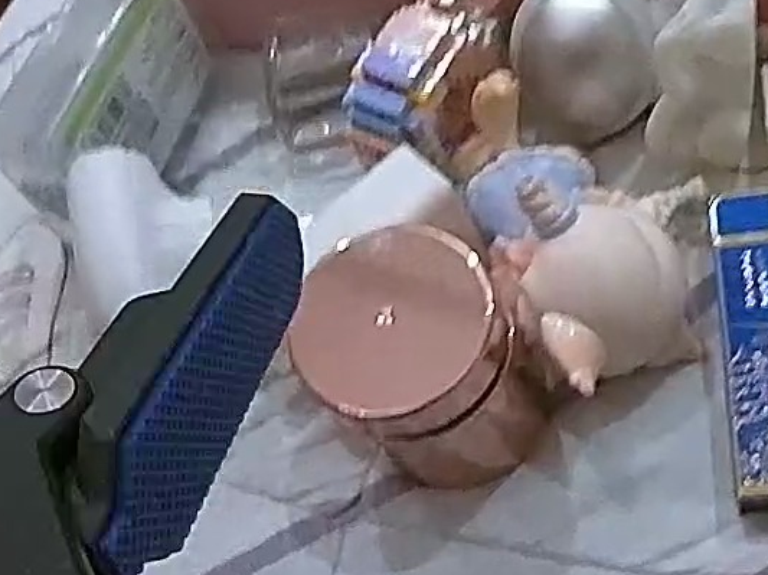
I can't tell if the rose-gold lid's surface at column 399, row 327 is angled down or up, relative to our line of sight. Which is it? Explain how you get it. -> Normal (right, down, forward): x=-0.33, y=-0.42, z=-0.84
Result: up
